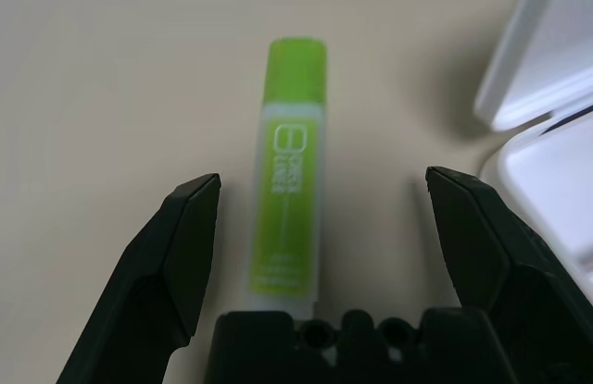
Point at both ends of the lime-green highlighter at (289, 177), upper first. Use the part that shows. (297, 37) and (282, 318)
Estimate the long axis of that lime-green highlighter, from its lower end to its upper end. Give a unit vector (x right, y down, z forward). (0.04, -0.94, 0.35)
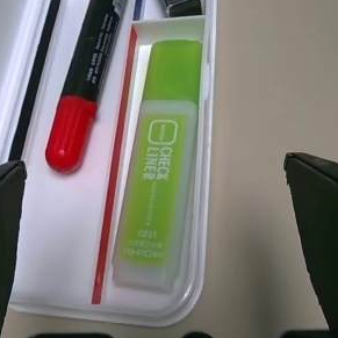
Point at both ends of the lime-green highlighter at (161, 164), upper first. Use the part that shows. (178, 39) and (143, 289)
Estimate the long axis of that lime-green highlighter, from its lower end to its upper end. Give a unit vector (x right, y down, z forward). (0.12, -0.90, 0.42)
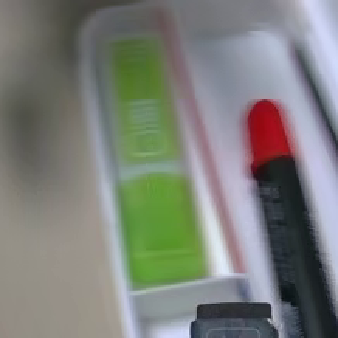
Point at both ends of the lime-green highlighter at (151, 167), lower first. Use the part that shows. (168, 284) and (132, 37)
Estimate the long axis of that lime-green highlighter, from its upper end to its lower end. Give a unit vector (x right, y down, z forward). (0.12, 0.75, -0.66)
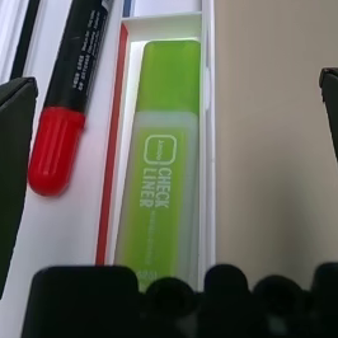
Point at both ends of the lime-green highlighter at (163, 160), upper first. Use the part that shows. (173, 39) and (152, 291)
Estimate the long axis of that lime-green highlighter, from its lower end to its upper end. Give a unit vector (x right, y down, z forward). (0.08, -0.93, 0.36)
